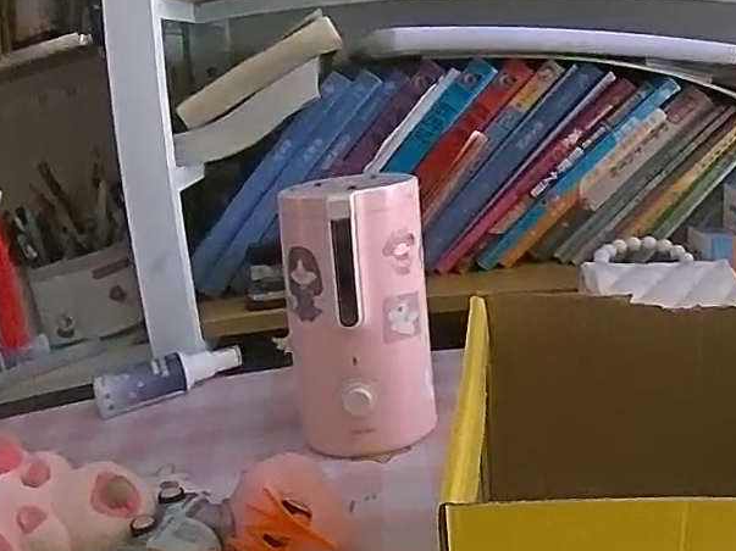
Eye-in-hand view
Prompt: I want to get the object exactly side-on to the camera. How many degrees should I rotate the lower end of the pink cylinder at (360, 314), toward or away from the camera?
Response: turn it toward the camera by 16 deg

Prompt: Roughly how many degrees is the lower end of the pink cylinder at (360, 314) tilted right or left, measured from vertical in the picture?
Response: right by 3 deg

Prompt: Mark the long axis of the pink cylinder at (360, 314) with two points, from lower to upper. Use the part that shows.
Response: (369, 454) and (354, 175)

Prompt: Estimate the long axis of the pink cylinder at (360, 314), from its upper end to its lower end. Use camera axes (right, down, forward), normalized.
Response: [0.06, 0.97, 0.23]

